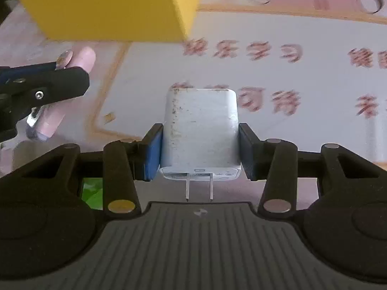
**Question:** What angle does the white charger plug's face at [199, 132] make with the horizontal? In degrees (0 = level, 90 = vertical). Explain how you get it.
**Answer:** Normal (right, down, forward): x=-0.01, y=-0.38, z=-0.93
Up: x=-0.19, y=-0.34, z=-0.92
Result: 11°

